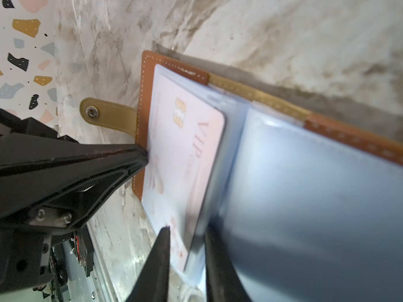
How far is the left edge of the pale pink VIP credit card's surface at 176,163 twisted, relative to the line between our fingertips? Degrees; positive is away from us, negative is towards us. 56
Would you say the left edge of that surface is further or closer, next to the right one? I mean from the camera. Further.
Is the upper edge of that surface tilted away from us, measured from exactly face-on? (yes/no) No.
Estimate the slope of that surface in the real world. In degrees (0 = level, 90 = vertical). 5 degrees.
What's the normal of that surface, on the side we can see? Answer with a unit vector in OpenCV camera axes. (-0.78, 0.14, -0.61)
